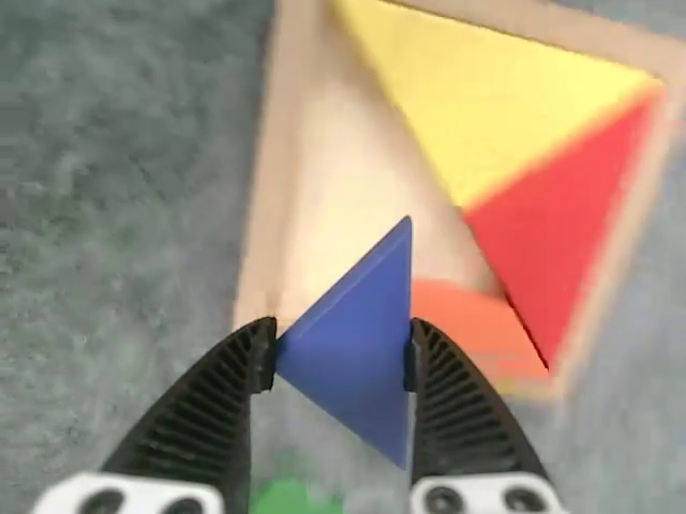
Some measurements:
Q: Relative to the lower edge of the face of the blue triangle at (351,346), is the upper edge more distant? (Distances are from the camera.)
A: No.
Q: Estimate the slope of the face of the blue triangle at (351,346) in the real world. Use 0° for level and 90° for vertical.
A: 6 degrees.
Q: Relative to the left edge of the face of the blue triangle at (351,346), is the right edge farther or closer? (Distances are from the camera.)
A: Farther.
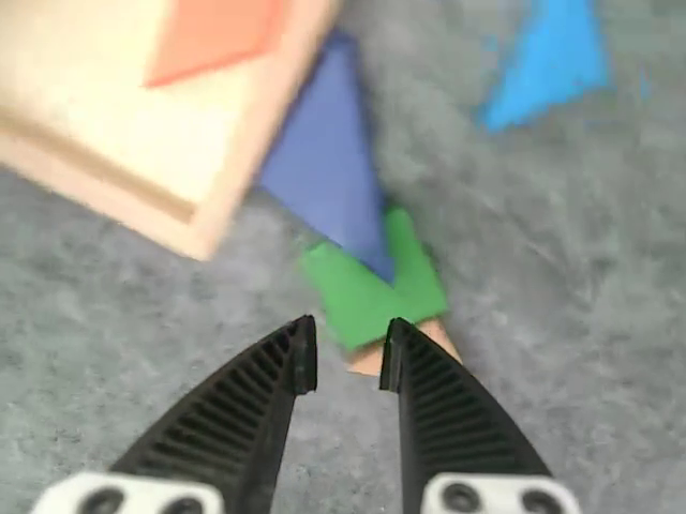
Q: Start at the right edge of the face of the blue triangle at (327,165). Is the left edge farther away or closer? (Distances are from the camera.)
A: Farther away.
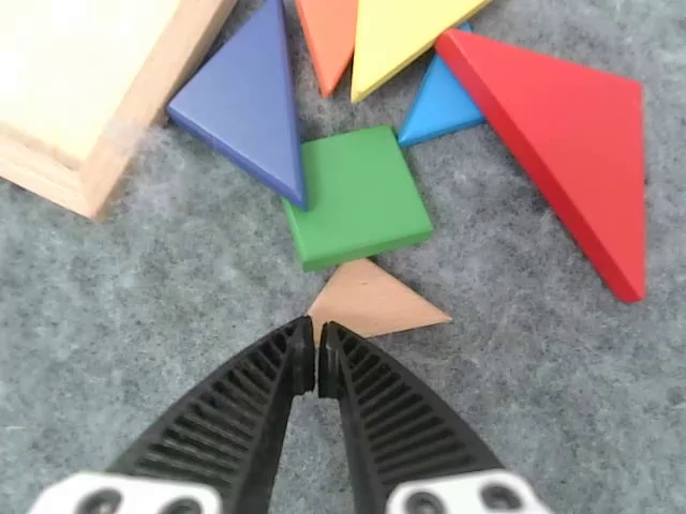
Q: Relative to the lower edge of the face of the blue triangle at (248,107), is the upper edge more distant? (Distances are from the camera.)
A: Yes.
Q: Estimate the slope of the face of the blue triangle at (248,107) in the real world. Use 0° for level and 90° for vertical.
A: 15 degrees.
